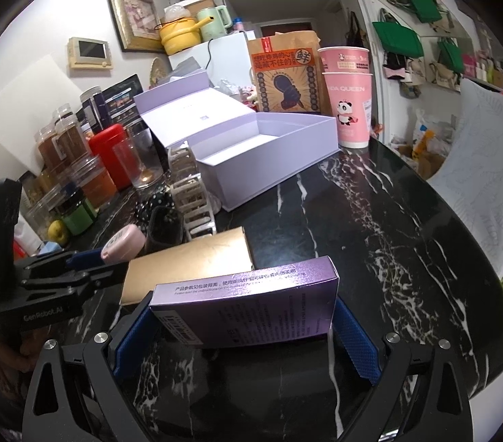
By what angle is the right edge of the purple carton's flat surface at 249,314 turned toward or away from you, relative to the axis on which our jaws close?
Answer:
away by 2°
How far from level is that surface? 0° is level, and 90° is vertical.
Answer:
83°
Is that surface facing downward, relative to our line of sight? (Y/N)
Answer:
Y
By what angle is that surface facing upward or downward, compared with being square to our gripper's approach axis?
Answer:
down by 18°
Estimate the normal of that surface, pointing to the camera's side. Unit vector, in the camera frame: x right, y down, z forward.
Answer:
x=0.05, y=0.50, z=-0.86
